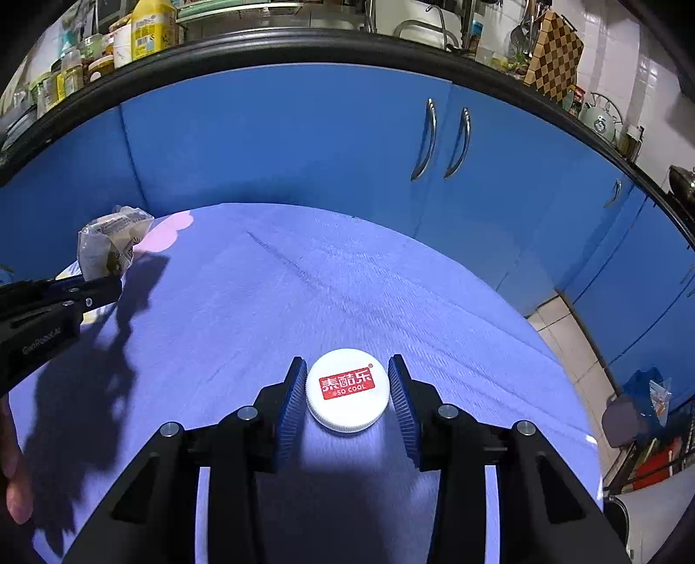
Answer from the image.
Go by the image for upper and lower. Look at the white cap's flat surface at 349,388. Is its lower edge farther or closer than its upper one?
Closer
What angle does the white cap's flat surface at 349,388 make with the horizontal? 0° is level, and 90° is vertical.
4°
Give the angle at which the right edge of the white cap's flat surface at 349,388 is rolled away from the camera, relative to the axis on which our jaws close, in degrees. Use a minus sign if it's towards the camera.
5
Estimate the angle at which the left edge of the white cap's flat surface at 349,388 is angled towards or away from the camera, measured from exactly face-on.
Towards the camera by 6°
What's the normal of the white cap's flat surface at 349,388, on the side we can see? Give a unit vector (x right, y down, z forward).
[0.09, -0.61, -0.79]
